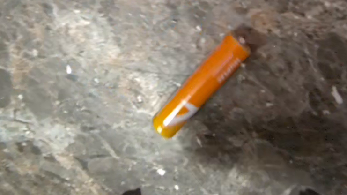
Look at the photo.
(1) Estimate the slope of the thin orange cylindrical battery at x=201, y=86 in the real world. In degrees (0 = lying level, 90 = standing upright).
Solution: 3°
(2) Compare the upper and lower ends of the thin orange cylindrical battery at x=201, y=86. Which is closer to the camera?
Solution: Upper
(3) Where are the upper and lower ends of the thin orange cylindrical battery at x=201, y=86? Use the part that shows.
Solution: x=242, y=41 and x=158, y=133
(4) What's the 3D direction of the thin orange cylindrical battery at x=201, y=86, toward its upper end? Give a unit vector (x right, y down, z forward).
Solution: (0.65, -0.67, -0.37)
